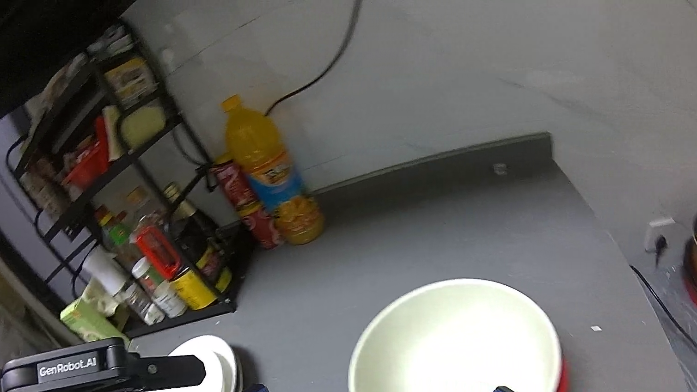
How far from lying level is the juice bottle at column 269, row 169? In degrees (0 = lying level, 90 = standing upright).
84 degrees.
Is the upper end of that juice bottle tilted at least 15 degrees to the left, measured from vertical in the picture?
Yes.
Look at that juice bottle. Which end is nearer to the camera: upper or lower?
The upper end.
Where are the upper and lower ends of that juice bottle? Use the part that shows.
column 229, row 97 and column 310, row 241
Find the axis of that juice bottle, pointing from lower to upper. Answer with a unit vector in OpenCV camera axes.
[-0.39, -0.84, -0.37]
